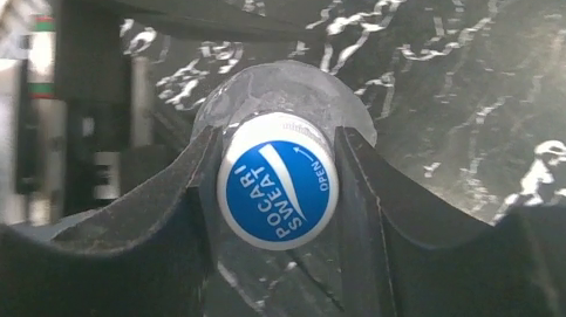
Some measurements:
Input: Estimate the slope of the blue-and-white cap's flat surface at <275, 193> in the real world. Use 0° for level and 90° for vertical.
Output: 28°.
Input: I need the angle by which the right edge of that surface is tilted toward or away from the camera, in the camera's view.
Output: 1° toward.
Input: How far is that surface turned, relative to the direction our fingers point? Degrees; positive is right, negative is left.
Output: 0
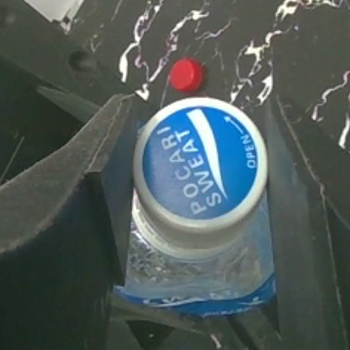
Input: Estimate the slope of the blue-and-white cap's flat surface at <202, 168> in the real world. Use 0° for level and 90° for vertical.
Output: 37°.
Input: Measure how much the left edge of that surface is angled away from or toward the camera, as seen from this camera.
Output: 2° away.
